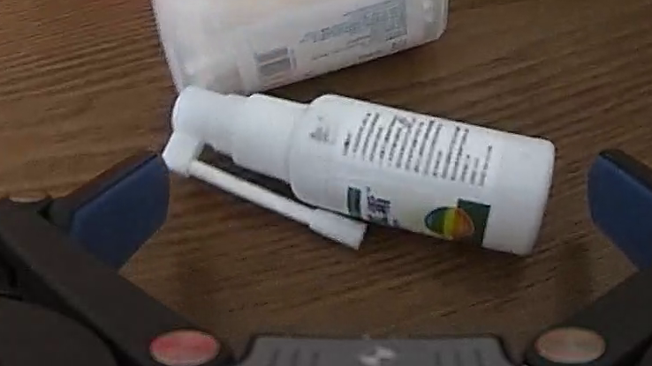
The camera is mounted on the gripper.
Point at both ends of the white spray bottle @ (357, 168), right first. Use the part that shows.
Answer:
(548, 200) and (169, 126)
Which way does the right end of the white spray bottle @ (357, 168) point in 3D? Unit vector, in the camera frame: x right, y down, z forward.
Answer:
[0.91, 0.20, -0.37]
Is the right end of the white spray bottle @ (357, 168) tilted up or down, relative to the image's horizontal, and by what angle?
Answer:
Down by 11 deg.
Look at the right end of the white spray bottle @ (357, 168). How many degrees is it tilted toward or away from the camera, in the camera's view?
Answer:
Toward the camera by 21 deg.
